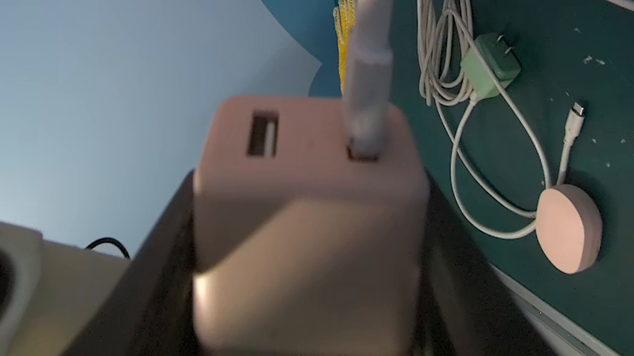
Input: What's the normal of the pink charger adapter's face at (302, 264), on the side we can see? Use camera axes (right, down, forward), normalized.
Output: [0.06, 0.56, -0.83]
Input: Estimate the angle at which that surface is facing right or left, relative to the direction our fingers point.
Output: right by 2 deg
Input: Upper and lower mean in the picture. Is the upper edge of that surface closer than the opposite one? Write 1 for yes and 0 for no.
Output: 1
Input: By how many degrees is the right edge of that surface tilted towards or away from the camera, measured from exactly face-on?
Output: away from the camera by 2 deg
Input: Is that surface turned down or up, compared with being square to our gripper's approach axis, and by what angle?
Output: up by 18 deg
